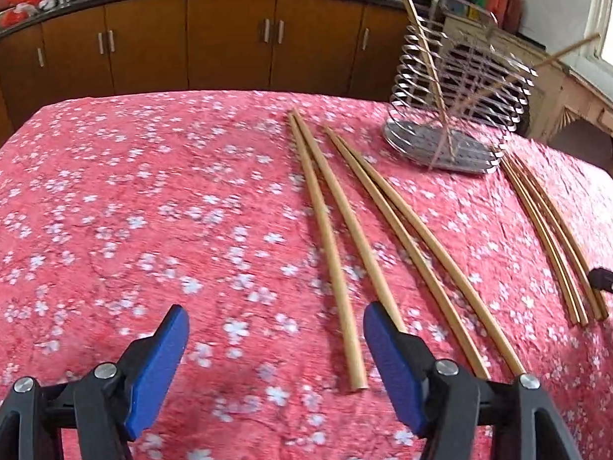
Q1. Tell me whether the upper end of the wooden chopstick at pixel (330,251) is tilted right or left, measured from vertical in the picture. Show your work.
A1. Ends: upper (292,114); lower (362,389)
Result: Left.

